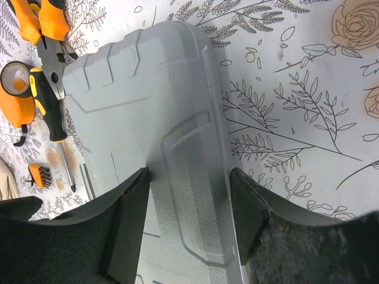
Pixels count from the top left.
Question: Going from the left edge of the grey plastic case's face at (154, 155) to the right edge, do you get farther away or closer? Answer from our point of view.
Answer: Closer

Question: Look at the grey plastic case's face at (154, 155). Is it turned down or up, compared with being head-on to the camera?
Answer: Down

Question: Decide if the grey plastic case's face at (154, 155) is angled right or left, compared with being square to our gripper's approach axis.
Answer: Left

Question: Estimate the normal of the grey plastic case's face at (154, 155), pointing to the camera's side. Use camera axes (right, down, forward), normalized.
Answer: [-0.54, 0.25, -0.80]

